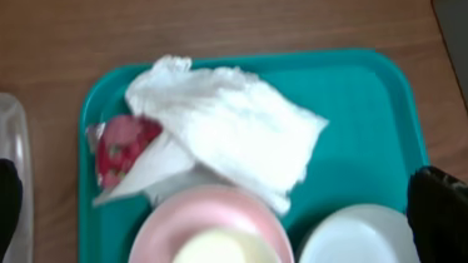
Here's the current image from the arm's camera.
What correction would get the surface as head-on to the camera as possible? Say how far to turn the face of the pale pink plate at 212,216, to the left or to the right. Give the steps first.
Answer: Normal (right, down, forward): [0.10, 0.03, -0.99]
Result: Turn it left by 3°
